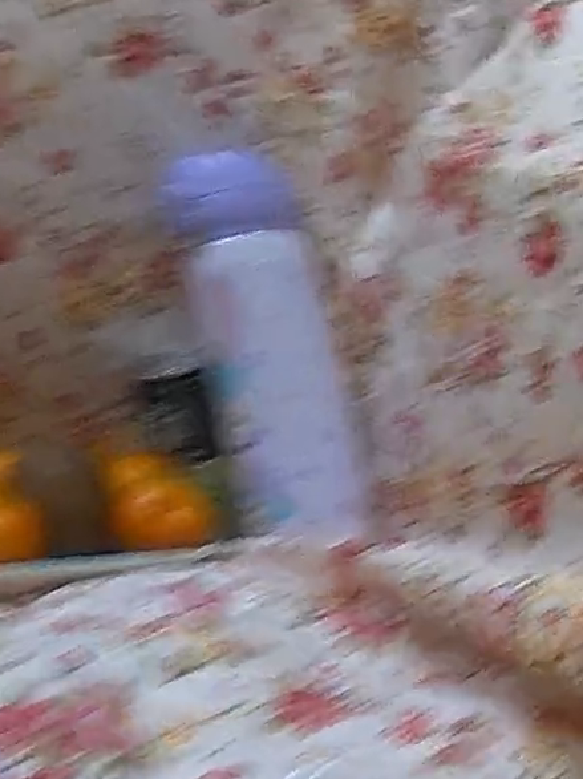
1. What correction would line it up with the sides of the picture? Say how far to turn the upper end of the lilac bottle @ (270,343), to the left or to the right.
Turn it 16 deg right
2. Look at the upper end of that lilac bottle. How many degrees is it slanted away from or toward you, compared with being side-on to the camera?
3 deg away
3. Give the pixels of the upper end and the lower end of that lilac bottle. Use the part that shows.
(204,152) and (316,540)
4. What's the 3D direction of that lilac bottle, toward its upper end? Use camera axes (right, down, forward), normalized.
[-0.20, -0.98, 0.01]
